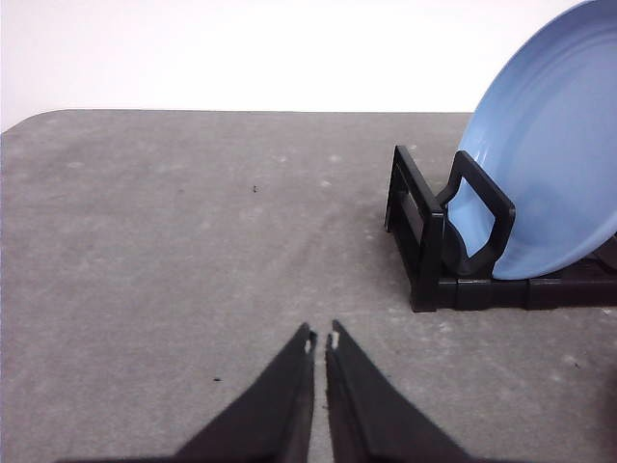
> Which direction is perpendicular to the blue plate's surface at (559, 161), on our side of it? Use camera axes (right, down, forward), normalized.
(-0.94, -0.27, -0.20)
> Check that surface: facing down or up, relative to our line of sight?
up
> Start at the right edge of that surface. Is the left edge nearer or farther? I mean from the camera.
farther
